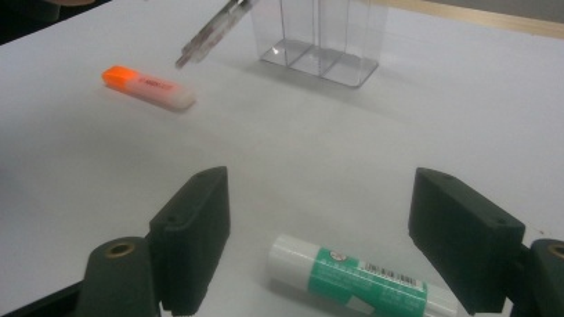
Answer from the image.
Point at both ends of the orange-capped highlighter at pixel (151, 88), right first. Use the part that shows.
(194, 102) and (103, 72)
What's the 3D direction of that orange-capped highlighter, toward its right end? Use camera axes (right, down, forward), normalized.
(0.87, 0.31, -0.39)
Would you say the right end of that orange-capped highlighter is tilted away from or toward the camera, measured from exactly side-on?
toward
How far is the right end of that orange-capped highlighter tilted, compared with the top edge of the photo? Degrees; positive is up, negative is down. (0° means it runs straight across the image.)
-18
